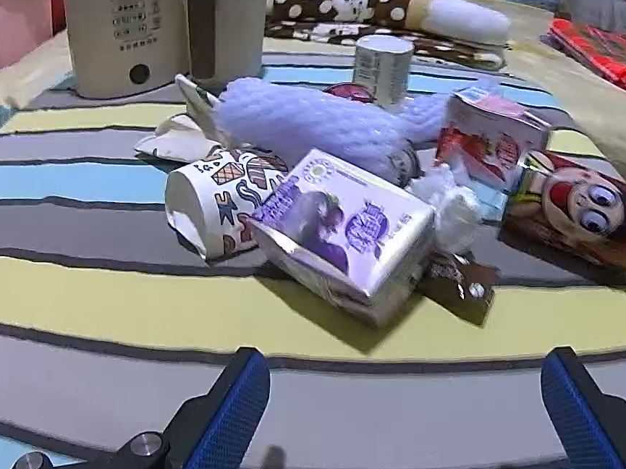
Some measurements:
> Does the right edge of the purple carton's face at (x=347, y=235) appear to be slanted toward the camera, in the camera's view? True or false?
true
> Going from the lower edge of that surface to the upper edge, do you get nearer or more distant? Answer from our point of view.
more distant
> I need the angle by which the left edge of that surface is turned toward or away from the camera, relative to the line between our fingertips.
away by 4 degrees
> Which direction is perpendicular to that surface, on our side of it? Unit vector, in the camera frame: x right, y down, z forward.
(-0.24, -0.52, -0.82)
